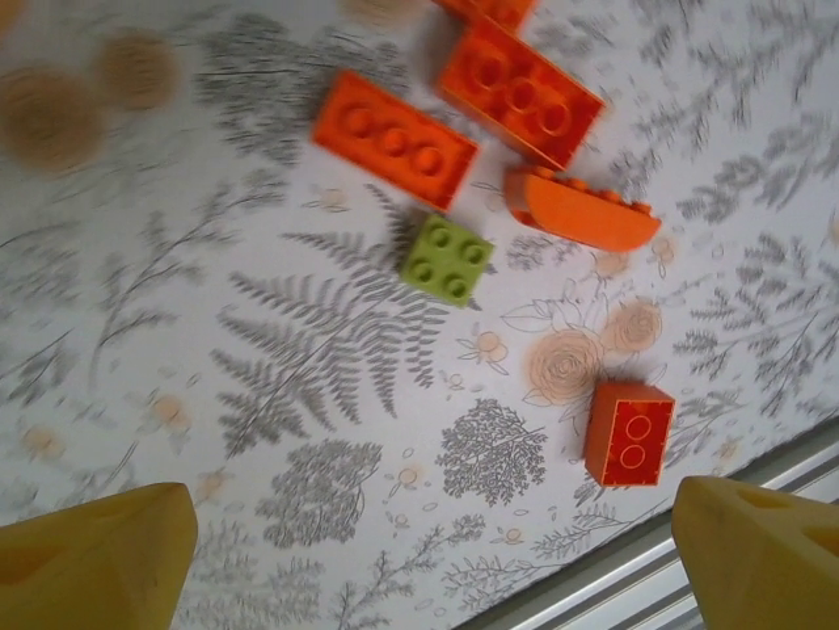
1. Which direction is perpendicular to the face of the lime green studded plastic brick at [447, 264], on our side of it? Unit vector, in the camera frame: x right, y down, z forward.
(0.12, 0.22, -0.97)
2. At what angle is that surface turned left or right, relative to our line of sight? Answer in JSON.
{"direction": "right", "degrees": 10}
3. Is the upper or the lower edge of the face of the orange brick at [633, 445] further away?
lower
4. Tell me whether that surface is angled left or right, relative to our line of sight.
right
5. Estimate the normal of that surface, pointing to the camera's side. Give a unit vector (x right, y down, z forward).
(0.10, 0.23, -0.97)
